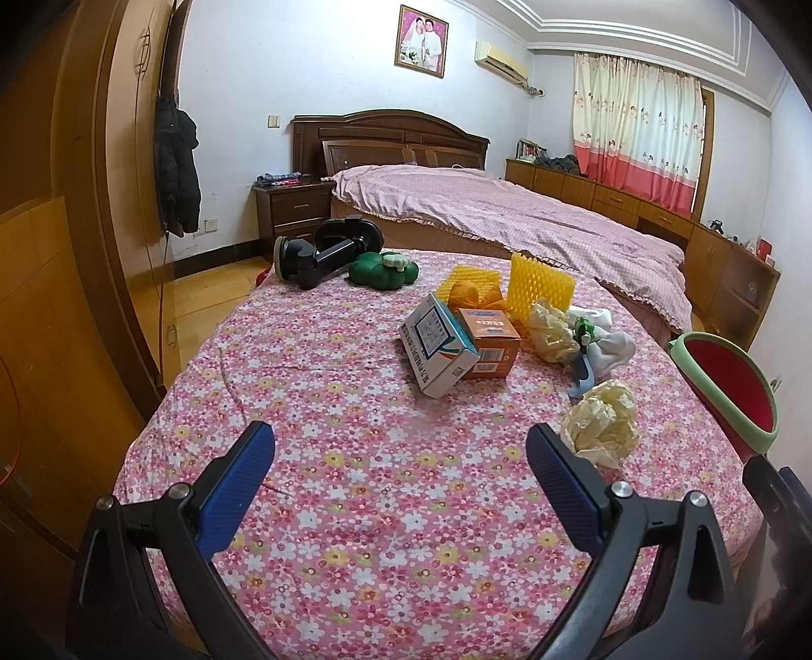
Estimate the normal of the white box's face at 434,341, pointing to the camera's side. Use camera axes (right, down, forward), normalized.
(-0.72, -0.45, -0.53)

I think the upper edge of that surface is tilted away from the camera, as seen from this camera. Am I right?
Yes

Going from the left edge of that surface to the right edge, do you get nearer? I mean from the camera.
Yes

